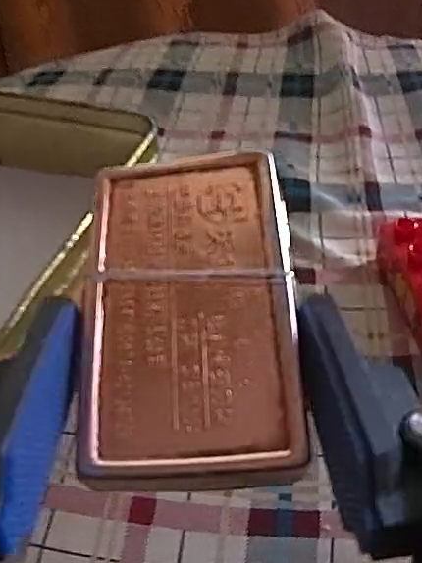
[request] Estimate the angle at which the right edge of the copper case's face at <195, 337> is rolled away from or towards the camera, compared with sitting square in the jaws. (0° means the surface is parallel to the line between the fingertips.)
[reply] Towards the camera by 8°.
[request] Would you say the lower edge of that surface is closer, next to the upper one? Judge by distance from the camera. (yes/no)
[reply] Yes.
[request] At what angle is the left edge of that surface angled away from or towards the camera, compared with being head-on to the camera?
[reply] Away from the camera by 7°.
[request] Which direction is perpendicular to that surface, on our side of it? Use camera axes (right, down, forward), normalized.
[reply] x=-0.10, y=-0.51, z=-0.86
